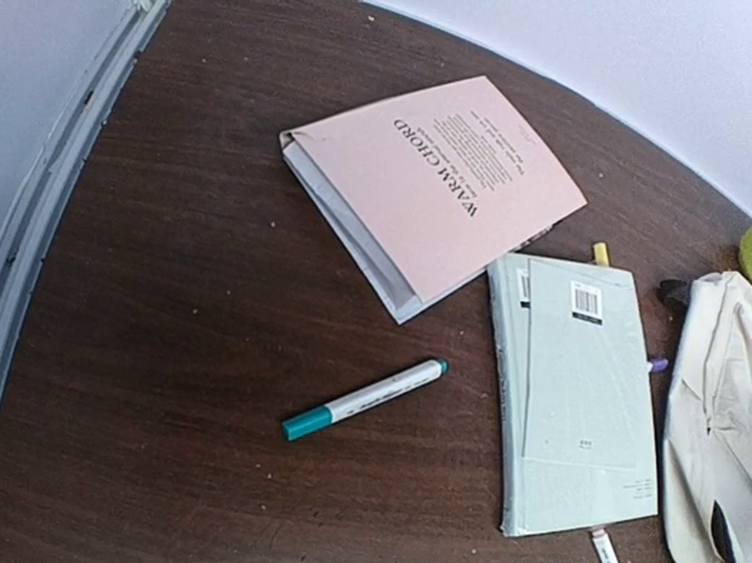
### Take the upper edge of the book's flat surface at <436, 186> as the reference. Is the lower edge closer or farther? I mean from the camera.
closer

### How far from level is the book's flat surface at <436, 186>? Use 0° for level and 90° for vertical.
4°

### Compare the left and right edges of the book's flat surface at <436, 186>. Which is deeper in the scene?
right

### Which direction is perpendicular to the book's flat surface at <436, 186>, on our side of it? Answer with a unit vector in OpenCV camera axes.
(0.30, -0.42, -0.86)

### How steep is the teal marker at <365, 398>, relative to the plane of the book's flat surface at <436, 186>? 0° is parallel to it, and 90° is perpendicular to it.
3°

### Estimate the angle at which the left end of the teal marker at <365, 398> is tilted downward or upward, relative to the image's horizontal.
down by 23°

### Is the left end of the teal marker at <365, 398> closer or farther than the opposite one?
closer

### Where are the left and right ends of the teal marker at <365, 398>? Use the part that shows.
<284, 433> and <446, 363>

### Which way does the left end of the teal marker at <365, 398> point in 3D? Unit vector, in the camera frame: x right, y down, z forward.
(-0.83, 0.27, -0.48)

